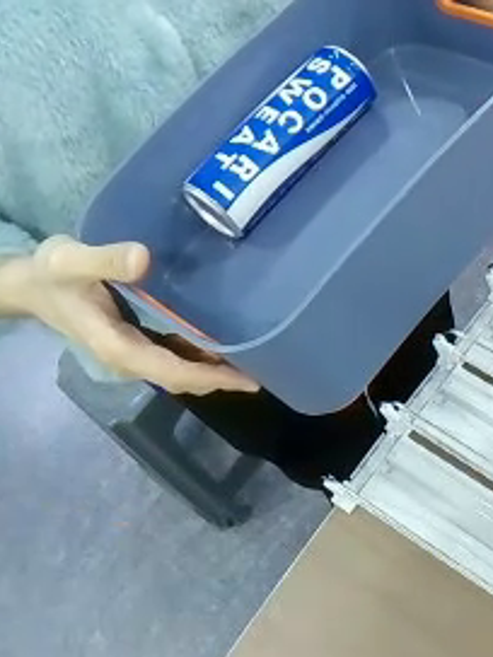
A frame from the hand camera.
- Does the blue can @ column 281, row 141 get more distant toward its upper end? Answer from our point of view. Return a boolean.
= True
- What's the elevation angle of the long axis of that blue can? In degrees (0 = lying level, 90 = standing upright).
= 0 degrees
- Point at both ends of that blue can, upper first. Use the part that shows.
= column 361, row 63 and column 206, row 222
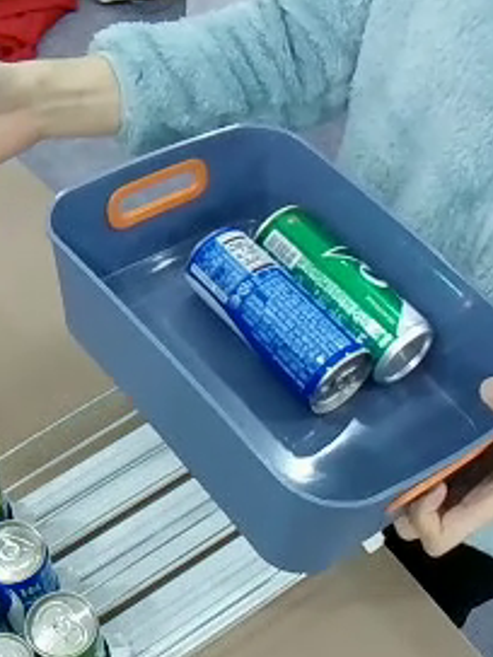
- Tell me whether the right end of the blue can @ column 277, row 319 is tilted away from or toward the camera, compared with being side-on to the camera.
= Toward
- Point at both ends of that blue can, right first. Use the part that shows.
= column 352, row 396 and column 199, row 244
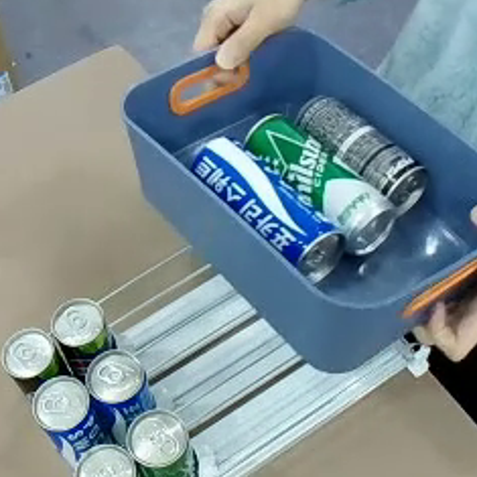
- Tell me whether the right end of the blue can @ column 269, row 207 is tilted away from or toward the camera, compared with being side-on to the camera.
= Toward
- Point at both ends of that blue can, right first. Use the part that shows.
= column 336, row 264 and column 201, row 150
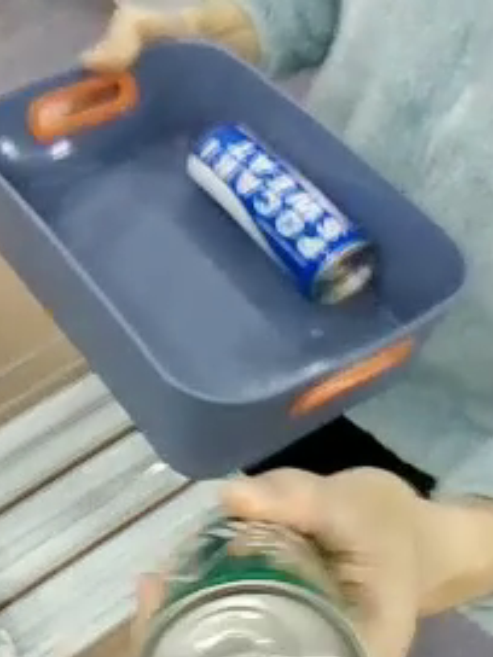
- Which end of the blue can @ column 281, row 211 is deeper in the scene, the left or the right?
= Left
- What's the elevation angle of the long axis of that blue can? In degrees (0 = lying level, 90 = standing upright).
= 0 degrees
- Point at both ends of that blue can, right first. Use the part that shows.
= column 359, row 289 and column 199, row 136
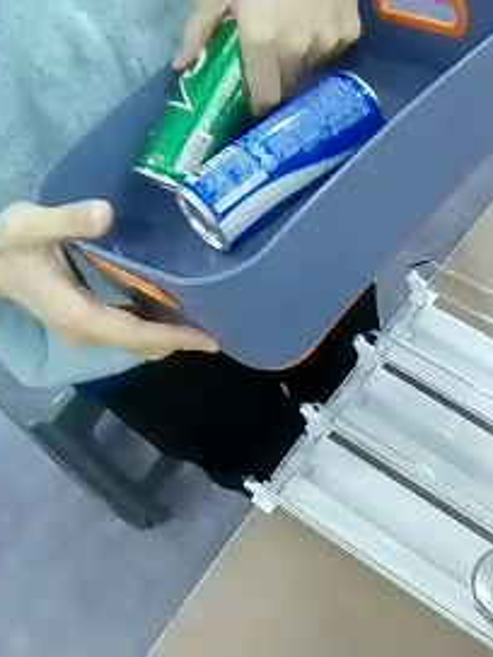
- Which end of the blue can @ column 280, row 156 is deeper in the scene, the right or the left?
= Right
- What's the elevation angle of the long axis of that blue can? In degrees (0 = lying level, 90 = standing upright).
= 7 degrees
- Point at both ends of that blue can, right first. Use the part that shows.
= column 371, row 90 and column 192, row 226
